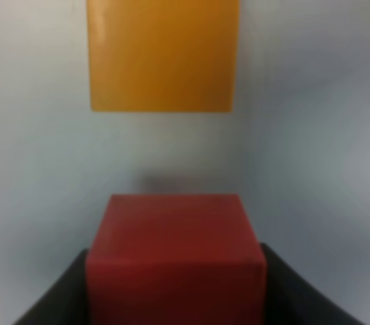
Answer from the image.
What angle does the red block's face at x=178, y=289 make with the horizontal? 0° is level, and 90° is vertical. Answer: 5°
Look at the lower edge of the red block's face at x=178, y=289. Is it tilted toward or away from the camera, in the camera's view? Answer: Away
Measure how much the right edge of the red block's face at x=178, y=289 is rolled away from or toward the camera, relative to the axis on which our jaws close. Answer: 0°
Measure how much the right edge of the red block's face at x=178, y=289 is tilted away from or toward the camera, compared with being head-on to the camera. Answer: Away by 4°
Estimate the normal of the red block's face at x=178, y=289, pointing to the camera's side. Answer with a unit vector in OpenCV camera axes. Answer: (0.07, 0.23, -0.97)
